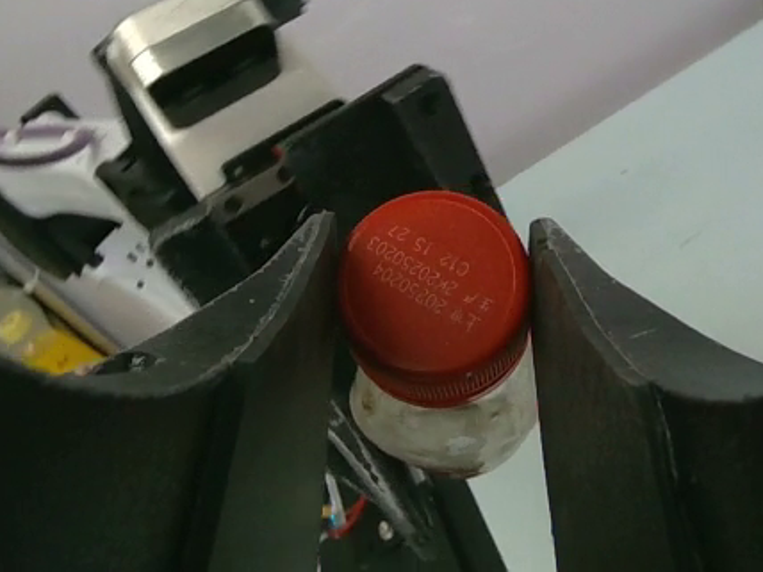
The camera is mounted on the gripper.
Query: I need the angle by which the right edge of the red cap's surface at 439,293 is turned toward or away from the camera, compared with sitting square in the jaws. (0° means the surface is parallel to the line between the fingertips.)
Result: 5 deg toward
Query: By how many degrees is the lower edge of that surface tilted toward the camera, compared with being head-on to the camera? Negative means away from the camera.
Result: 21
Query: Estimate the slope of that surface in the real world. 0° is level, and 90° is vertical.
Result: 28 deg
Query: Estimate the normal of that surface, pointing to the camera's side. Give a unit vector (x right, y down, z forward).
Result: [-0.18, -0.37, -0.91]
